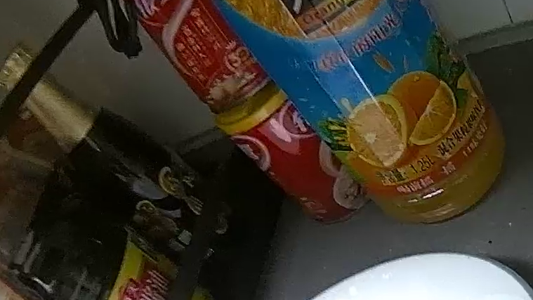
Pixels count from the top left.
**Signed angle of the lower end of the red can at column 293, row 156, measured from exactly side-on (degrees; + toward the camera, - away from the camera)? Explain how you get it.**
Ends: lower column 351, row 217; upper column 238, row 94
Axis, upper to lower (right, down, forward): (0.63, 0.63, 0.45)
Result: -30

